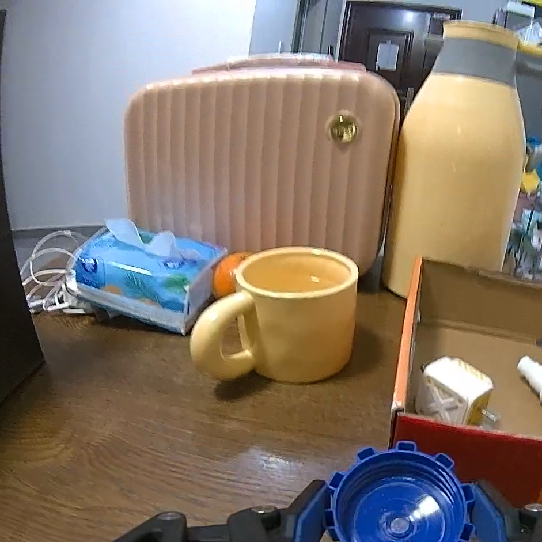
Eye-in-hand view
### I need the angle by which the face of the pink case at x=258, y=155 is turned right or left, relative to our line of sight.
Left by 19 deg

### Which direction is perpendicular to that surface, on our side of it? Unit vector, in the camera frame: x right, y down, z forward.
(-0.28, 0.38, -0.88)

